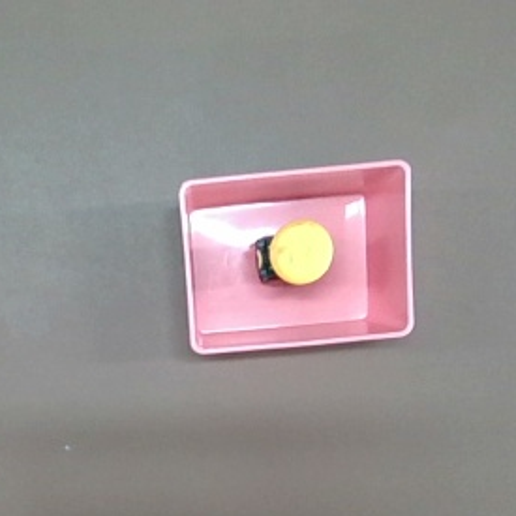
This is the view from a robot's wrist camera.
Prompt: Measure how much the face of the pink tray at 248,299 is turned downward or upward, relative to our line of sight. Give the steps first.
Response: Normal (right, down, forward): (0.14, -0.04, -0.99)
Result: 0 deg

